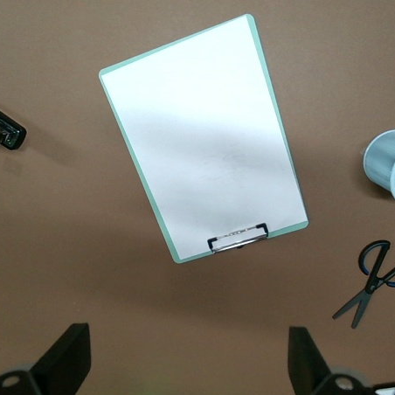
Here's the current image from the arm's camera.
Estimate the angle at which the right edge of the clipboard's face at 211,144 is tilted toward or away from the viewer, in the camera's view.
Toward by 4 deg
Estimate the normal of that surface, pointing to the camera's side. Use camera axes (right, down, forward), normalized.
x=-0.11, y=0.27, z=-0.96
